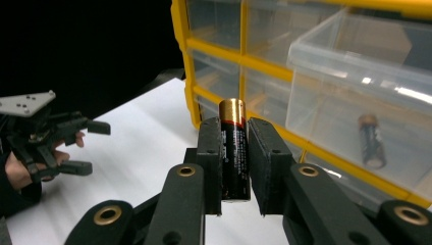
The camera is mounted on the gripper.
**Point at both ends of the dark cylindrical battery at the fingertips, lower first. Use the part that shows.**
column 237, row 201 and column 233, row 99

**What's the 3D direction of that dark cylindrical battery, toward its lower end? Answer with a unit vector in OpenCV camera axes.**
(0.02, 0.96, -0.27)

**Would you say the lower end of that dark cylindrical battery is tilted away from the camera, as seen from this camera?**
No.

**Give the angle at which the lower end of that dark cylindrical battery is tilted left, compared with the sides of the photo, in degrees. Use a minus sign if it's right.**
-2

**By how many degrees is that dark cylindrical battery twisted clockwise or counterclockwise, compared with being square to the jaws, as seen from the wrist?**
Counterclockwise by 1 degree.

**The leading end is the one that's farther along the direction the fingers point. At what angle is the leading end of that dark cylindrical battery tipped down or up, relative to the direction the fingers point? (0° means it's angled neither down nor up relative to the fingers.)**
Up by 56 degrees.

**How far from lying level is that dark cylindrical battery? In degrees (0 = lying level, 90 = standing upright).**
34 degrees.

